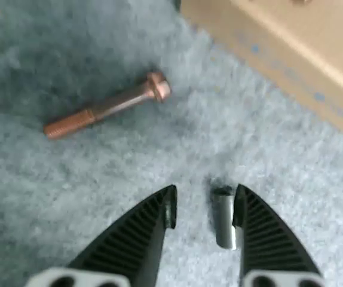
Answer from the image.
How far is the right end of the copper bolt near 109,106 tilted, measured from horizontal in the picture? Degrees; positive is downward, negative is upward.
-24

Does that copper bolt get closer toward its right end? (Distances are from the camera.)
Yes.

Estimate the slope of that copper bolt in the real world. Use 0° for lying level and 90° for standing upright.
4°.

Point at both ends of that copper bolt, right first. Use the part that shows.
167,81 and 46,135

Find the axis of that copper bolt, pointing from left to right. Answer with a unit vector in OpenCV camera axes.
[0.91, -0.42, -0.07]

